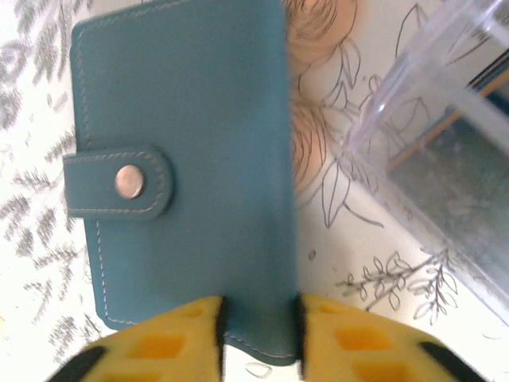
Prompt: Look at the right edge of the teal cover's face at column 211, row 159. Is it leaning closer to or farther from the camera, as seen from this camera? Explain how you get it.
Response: Normal (right, down, forward): x=-0.39, y=0.11, z=-0.91
Result: Closer to the camera

